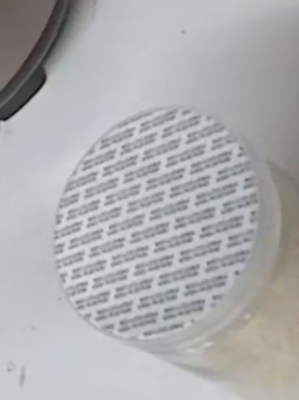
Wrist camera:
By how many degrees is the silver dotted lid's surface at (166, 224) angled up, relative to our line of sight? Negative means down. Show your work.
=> Normal (right, down, forward): x=-0.52, y=-0.32, z=-0.79
Result: 21
